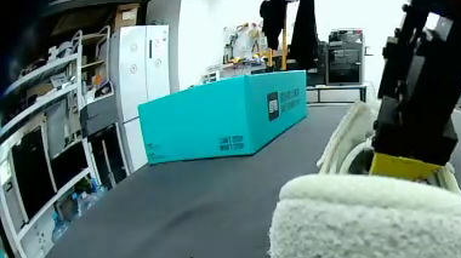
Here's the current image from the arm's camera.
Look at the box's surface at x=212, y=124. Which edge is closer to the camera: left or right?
right
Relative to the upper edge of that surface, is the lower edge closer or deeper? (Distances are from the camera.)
deeper
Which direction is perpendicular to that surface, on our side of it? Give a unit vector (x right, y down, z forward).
[-0.51, 0.24, -0.83]
